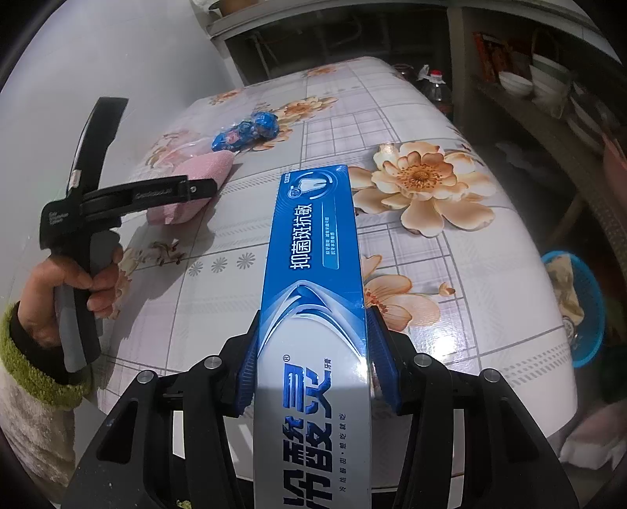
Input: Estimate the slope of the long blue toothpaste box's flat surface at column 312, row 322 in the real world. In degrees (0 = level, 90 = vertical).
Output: 5 degrees
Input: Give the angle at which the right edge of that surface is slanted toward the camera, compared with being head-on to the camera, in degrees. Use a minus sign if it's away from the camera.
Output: 11
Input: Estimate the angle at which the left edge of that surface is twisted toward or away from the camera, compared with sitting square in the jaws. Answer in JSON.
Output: {"direction": "away", "degrees": 9}
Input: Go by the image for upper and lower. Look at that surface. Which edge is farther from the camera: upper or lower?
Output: the upper edge
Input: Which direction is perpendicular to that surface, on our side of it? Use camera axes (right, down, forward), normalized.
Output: [-0.18, -0.55, -0.82]
